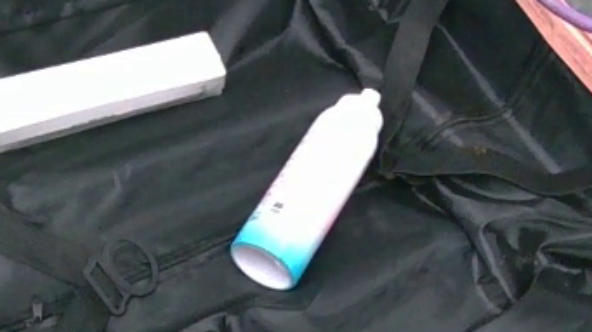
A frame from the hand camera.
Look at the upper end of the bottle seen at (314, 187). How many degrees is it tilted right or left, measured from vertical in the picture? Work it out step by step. Ends: upper (373, 89); lower (258, 282)
Result: Right by 31°.
